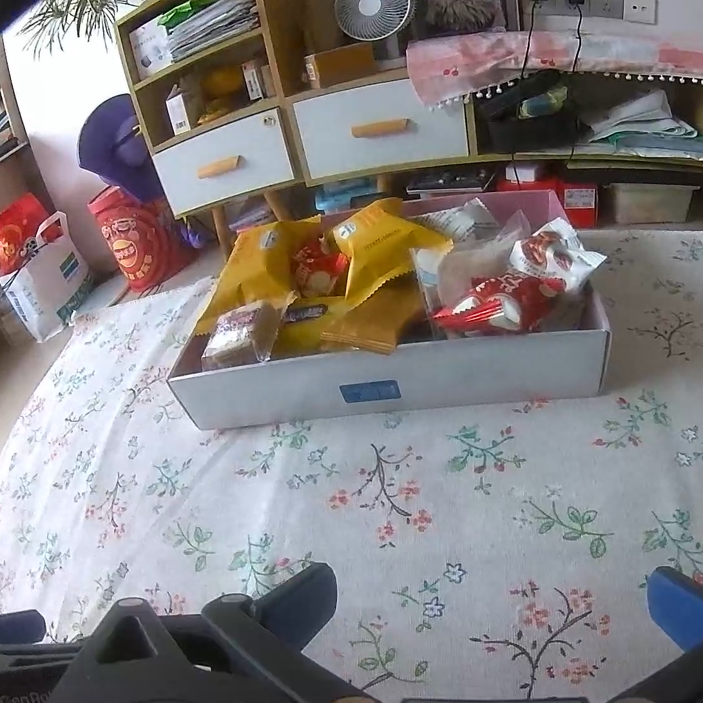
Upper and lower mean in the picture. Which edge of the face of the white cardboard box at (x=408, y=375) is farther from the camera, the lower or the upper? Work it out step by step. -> Normal (right, down, forward): [-0.16, 0.64, -0.75]
Result: Lower
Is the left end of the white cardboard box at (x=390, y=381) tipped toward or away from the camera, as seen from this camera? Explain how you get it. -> Ends: left (x=171, y=410); right (x=613, y=364)
Axis, right to left (right, down, forward): [-0.95, 0.11, 0.30]
Result: Away
